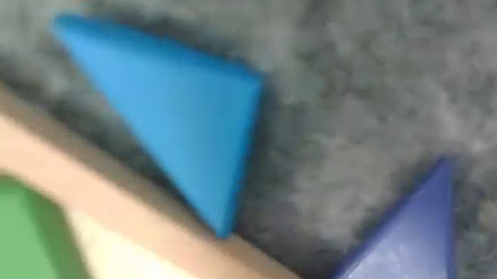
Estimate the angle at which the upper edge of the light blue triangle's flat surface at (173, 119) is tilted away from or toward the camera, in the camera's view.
Toward the camera by 20°.
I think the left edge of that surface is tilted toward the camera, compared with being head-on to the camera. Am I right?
No.
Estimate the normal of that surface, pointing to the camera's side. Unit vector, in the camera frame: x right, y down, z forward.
[-0.11, 0.36, -0.93]
